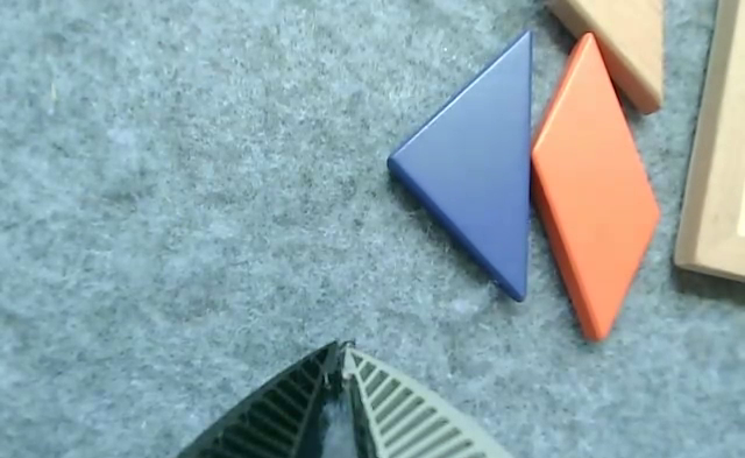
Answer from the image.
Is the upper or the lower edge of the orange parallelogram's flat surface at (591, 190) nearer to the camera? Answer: The lower edge
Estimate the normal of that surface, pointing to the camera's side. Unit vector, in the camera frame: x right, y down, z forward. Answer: x=0.07, y=-0.11, z=-0.99
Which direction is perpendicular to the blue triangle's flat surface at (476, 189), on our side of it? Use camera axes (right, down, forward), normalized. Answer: x=0.05, y=-0.11, z=-0.99
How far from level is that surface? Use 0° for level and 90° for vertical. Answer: 1 deg
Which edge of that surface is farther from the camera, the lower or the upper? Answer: The upper edge
